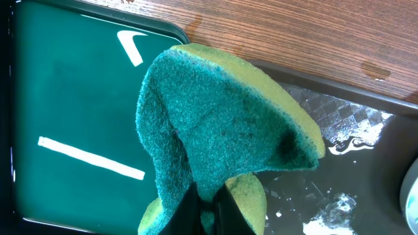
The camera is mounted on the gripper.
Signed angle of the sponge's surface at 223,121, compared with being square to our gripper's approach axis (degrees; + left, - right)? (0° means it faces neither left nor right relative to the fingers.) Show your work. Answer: Normal (right, down, forward): [-0.24, 0.27, -0.93]
Fingers: [0.01, -0.44, 0.90]
Result: 14
